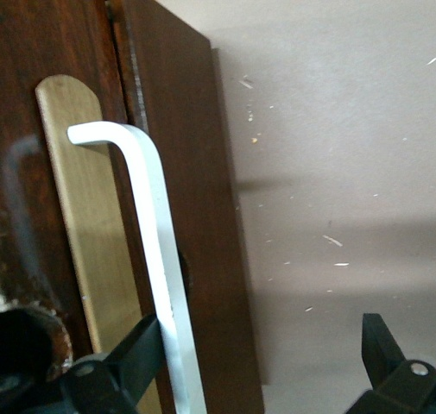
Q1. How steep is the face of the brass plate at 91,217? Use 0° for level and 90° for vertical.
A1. 80 degrees

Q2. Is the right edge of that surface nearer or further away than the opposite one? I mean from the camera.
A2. further away

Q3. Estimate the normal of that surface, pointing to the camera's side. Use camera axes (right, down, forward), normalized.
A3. x=0.80, y=-0.11, z=-0.59

